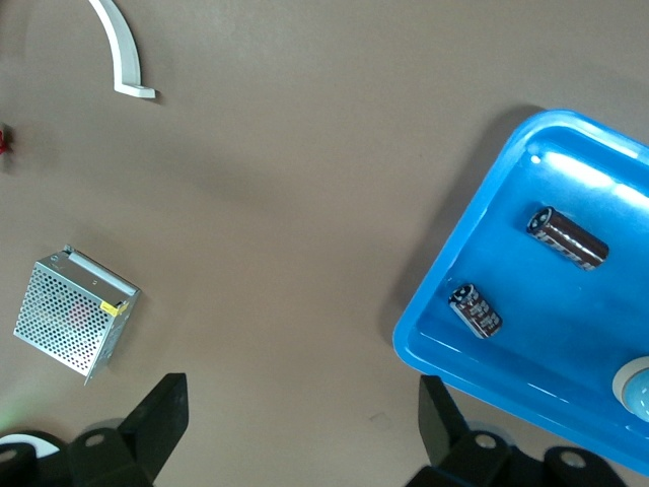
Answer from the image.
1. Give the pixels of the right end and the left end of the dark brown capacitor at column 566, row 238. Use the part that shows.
column 602, row 262 and column 533, row 216
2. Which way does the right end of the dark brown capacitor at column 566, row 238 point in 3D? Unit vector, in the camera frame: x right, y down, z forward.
[0.84, 0.54, 0.01]
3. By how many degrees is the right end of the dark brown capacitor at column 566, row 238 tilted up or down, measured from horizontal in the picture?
34 degrees down
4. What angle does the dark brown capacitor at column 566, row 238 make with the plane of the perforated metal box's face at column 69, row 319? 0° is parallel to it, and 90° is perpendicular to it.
1 degree
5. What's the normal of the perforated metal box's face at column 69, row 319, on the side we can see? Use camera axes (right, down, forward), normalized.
[-0.15, 0.31, -0.94]
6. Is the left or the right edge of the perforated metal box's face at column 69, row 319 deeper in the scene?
left
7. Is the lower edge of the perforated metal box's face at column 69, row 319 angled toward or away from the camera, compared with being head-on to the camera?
away
